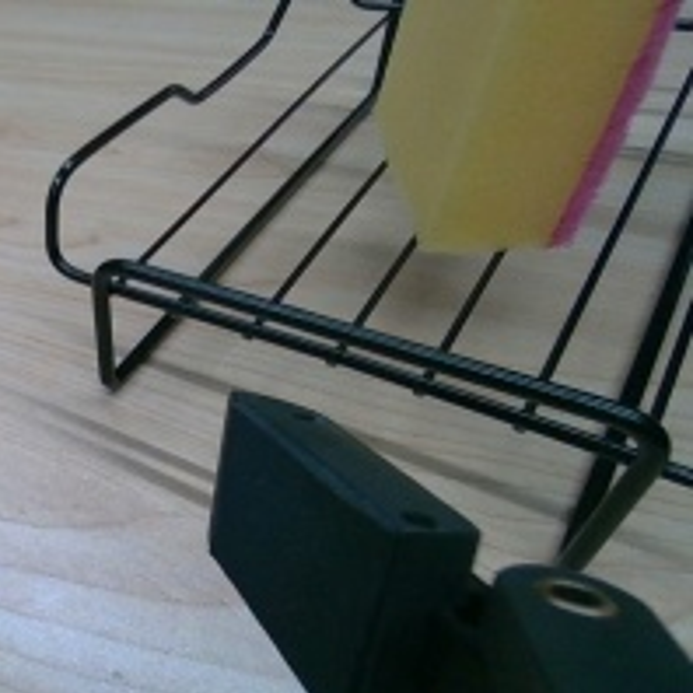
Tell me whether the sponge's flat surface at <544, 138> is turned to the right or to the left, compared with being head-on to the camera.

Right.

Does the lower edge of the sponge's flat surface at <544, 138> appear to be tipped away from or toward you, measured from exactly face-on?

Away.

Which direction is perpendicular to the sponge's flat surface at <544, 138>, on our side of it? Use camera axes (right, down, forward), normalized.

(0.12, 0.66, -0.74)

